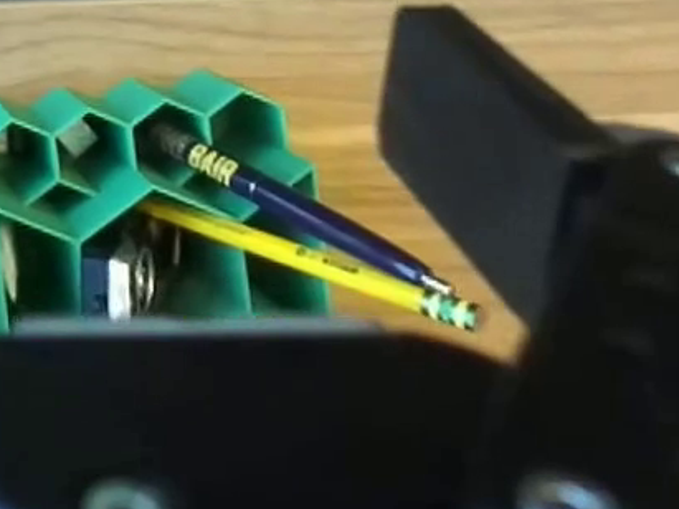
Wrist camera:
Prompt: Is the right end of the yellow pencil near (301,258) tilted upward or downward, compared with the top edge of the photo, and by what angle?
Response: Downward by 20 deg

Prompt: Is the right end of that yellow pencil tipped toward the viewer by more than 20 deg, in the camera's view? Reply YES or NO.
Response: YES

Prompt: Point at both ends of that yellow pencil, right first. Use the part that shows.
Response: (479,322) and (141,201)

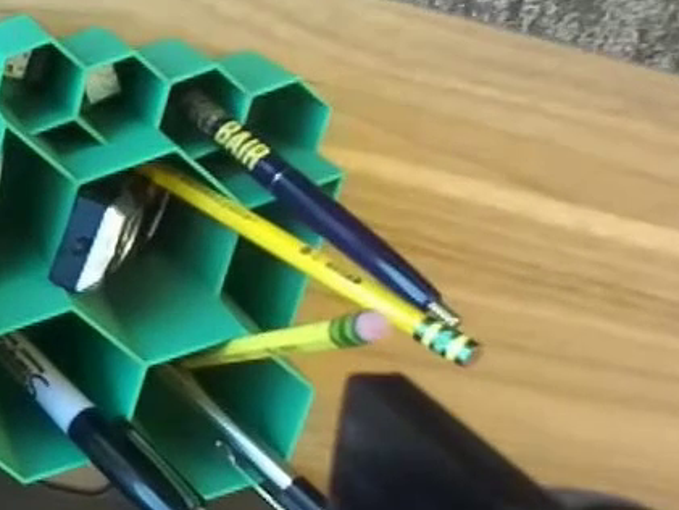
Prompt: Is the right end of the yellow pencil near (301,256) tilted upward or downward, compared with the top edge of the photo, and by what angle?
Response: Downward by 30 deg

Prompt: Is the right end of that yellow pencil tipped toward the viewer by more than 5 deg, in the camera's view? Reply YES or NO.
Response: YES

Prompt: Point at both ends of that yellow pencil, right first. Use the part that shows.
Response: (475,359) and (142,163)

